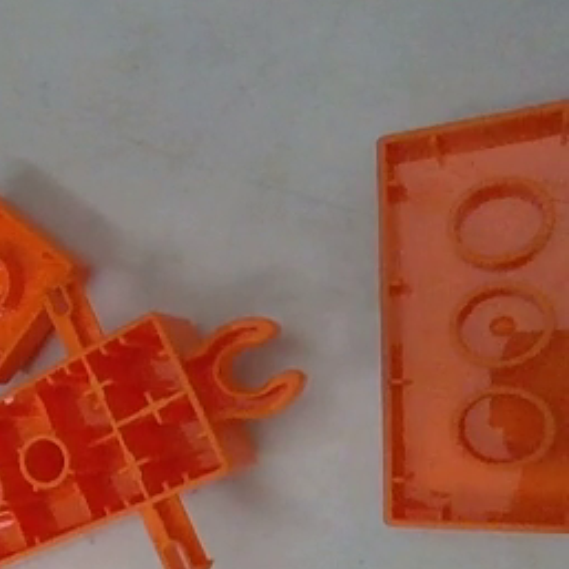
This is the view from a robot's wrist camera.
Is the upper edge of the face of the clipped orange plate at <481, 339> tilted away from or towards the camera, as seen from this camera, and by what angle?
3° away from the camera
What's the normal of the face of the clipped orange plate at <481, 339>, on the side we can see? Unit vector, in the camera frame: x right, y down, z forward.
(-0.20, -0.11, -0.97)
